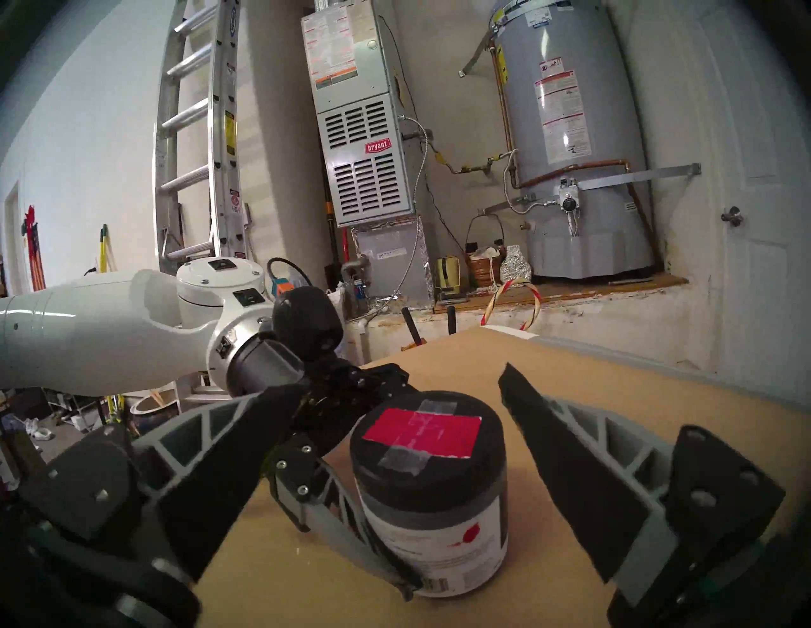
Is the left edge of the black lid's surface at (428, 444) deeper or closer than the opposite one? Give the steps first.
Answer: Normal (right, down, forward): x=-0.17, y=-0.94, z=-0.30
Result: deeper
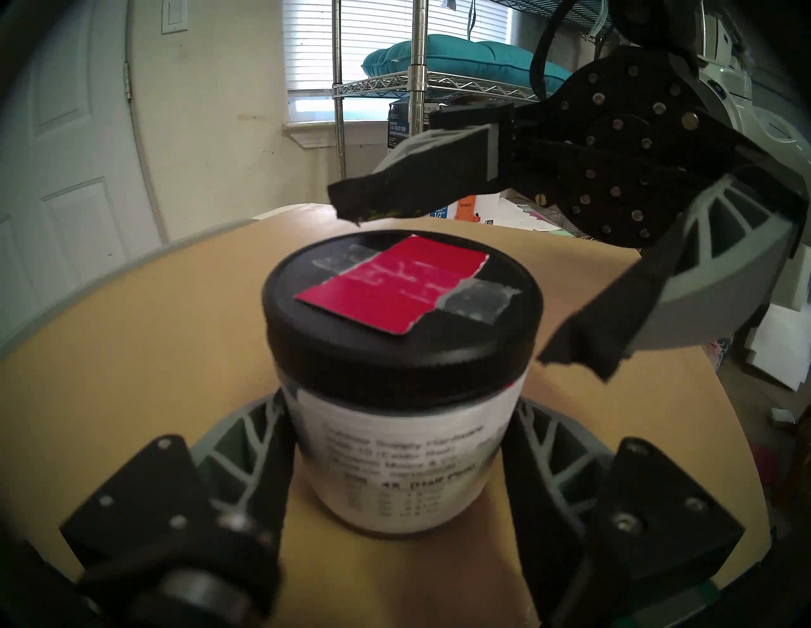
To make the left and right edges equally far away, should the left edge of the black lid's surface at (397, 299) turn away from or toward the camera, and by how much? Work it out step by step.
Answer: Normal (right, down, forward): x=0.04, y=-0.78, z=-0.62
Result: turn it away from the camera by 3°
